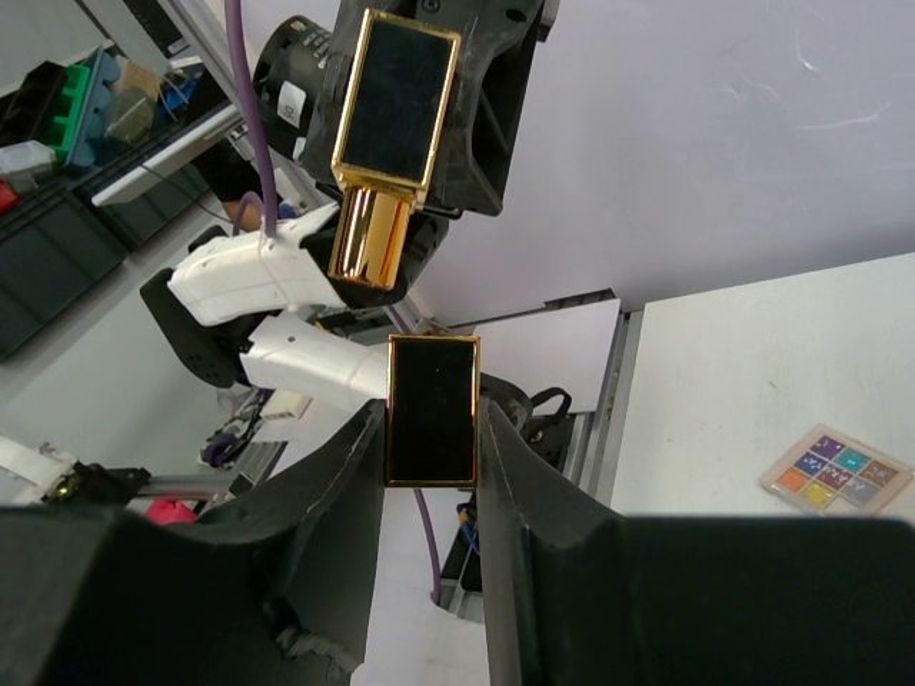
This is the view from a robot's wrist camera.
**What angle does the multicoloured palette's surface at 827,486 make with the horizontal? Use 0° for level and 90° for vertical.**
2°

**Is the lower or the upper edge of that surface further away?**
upper

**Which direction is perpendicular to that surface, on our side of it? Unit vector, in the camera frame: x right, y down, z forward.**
x=-0.48, y=-0.70, z=-0.53

